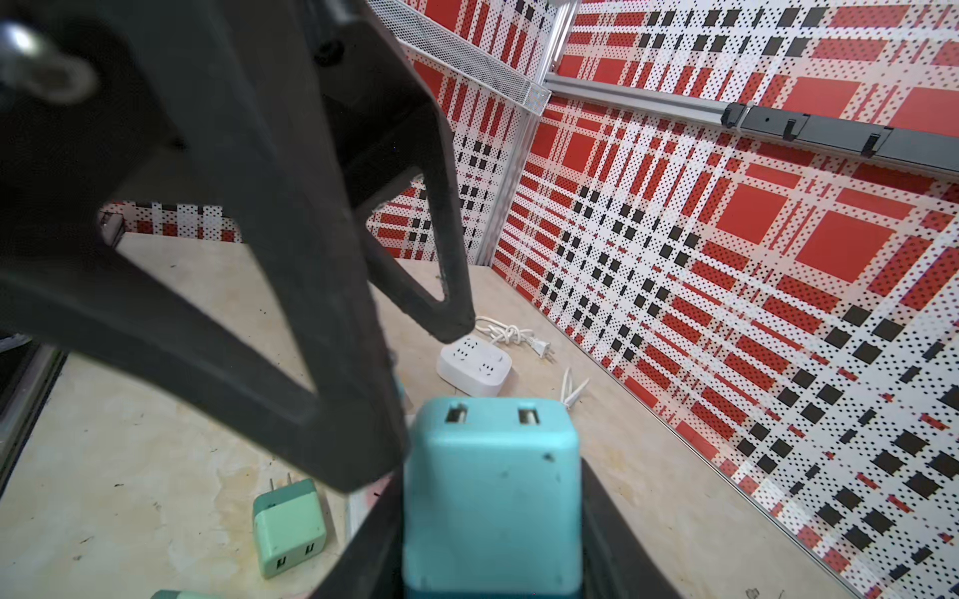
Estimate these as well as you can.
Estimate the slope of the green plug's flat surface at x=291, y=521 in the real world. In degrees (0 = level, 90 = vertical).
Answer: 4 degrees
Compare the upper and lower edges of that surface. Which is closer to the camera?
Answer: the lower edge
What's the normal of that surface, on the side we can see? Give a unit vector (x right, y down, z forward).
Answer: [0.37, -0.82, -0.44]
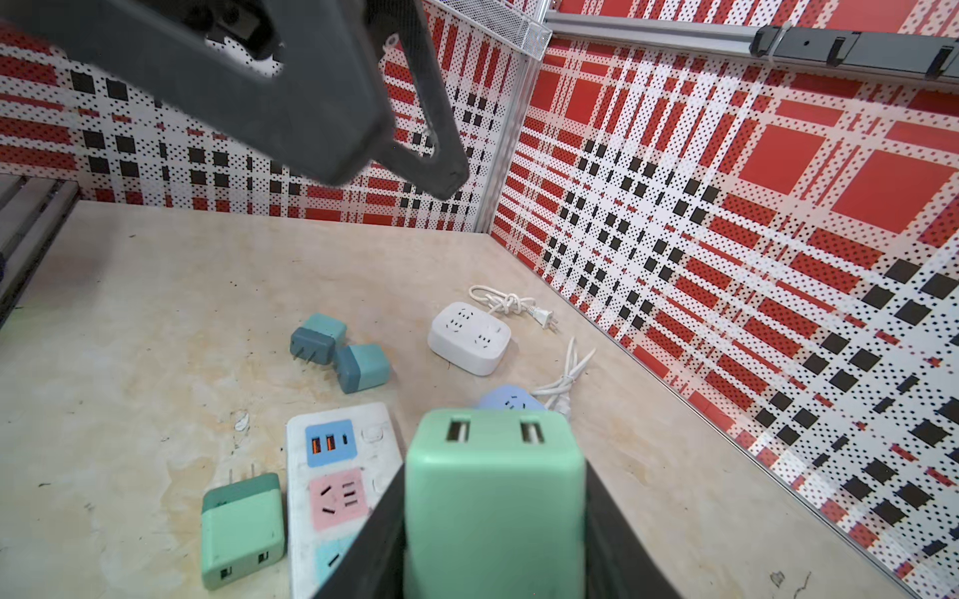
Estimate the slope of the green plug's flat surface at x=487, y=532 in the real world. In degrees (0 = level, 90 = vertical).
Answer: 66 degrees
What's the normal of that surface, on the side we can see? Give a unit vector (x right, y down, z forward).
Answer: [-0.02, 0.06, -1.00]
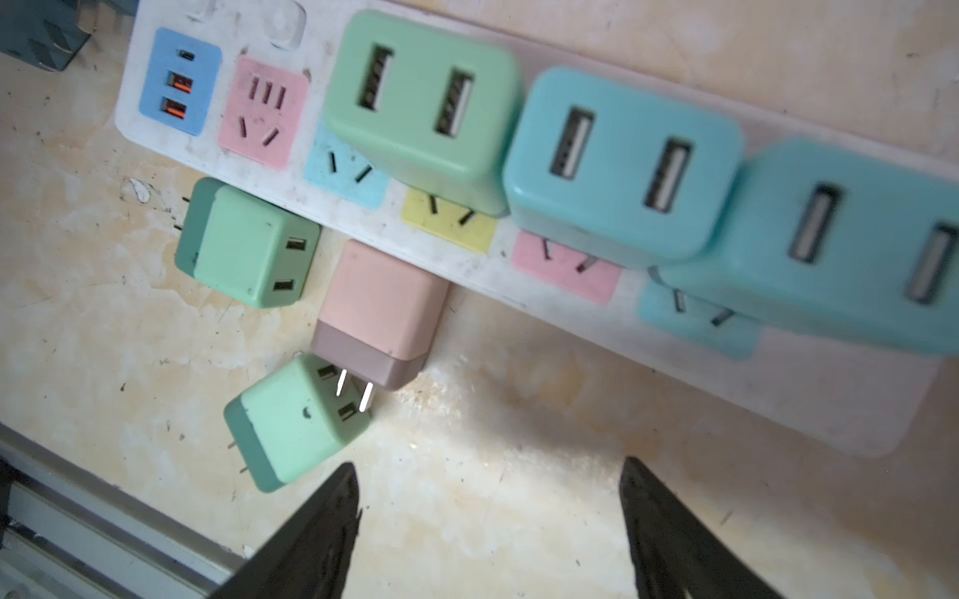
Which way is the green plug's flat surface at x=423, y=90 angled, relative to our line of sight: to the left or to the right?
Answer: to the left
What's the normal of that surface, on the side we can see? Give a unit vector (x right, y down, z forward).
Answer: [-0.20, 0.07, -0.98]
